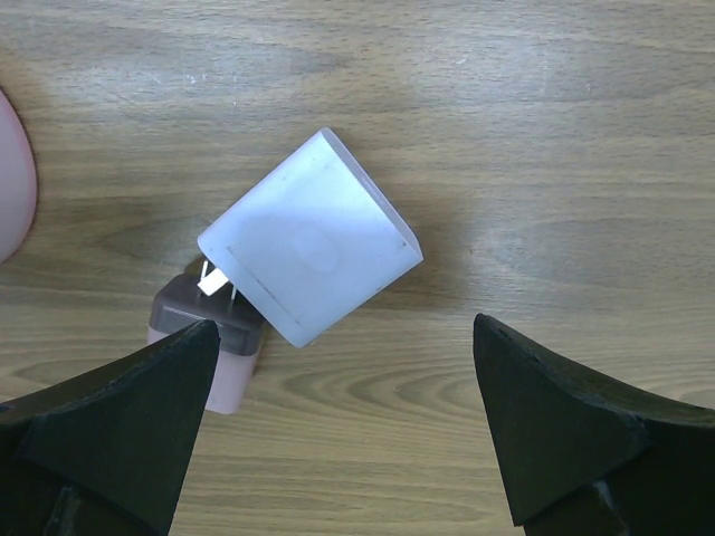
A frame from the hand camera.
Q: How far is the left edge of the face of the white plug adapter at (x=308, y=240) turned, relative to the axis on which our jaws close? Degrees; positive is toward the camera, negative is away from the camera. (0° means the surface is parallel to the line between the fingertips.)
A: -1
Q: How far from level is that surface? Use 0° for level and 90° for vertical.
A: 1 degree
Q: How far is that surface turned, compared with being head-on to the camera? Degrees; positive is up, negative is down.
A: -17
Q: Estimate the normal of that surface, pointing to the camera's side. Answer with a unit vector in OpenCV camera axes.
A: (-0.03, 0.34, -0.94)
